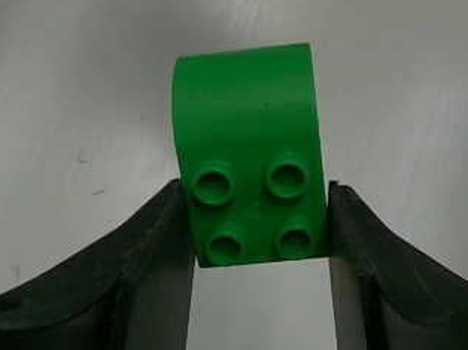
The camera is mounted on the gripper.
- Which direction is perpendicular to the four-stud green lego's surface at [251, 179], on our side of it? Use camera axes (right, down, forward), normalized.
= [-0.04, 0.41, -0.91]
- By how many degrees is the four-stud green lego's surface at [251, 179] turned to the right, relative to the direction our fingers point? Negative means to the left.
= 3
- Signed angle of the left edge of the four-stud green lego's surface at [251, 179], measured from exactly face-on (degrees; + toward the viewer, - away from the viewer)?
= -1
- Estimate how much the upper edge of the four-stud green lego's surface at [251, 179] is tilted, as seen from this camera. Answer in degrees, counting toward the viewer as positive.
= 25
